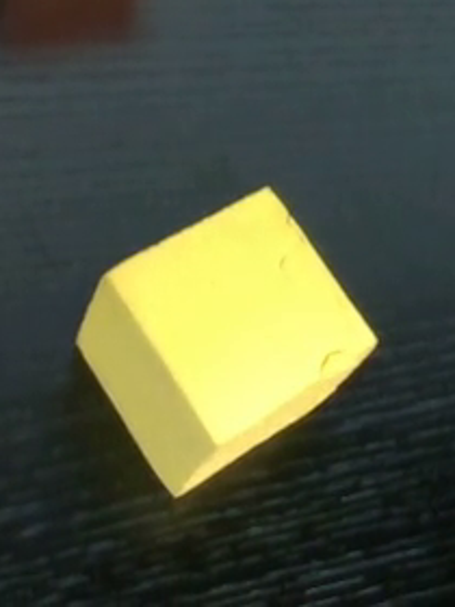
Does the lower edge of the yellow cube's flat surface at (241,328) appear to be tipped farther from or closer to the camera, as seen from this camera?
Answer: closer to the camera
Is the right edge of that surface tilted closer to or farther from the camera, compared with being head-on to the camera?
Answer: farther from the camera
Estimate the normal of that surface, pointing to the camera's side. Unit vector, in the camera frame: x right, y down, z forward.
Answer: [0.23, -0.37, -0.90]
